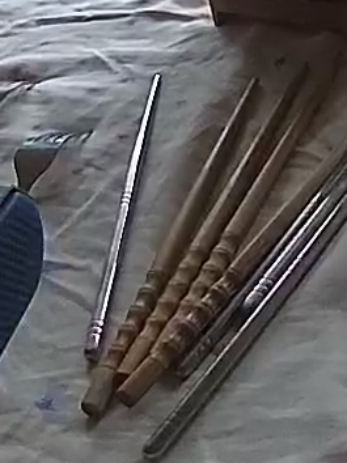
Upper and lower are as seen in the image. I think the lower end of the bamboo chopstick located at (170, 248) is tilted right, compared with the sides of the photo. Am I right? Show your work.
Ends: lower (85, 416); upper (257, 78)
Result: No
